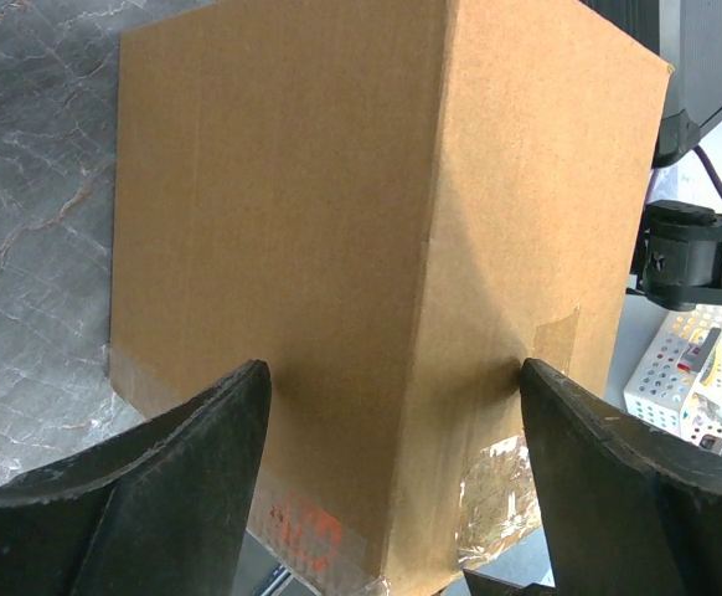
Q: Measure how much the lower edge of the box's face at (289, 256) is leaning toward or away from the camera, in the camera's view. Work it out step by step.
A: Normal (right, down, forward): x=-0.75, y=0.06, z=-0.66
Result: 1 degree away from the camera
